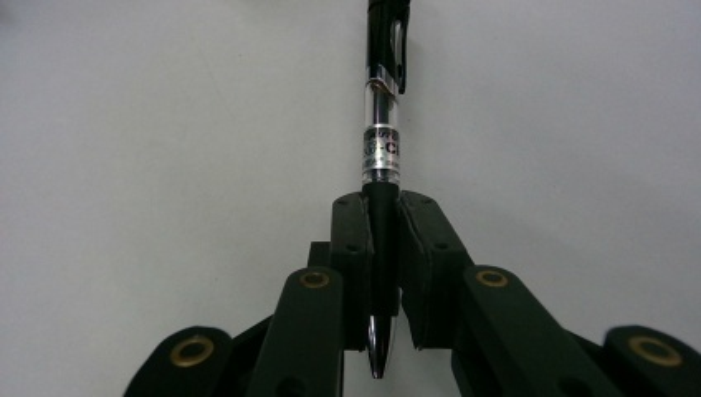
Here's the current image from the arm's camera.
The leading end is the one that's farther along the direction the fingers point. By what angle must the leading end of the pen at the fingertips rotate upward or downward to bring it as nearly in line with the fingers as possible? Turn it down by 57 degrees
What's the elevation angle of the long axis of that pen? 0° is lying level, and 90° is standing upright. 3 degrees
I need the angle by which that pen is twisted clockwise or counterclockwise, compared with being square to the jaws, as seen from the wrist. CW by 2 degrees
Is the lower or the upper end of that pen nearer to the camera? Lower
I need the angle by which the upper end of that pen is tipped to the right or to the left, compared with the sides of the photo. 0 degrees
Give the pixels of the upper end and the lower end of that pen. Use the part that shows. (384,0) and (382,378)
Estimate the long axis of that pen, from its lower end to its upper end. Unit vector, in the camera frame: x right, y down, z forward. x=0.03, y=-0.97, z=0.25
